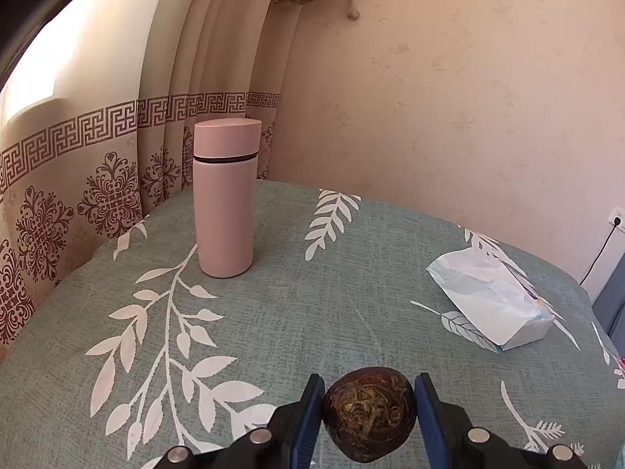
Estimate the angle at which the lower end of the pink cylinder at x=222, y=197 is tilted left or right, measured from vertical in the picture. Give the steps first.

Ends: lower x=227, y=277; upper x=225, y=118
Result: 1 deg right

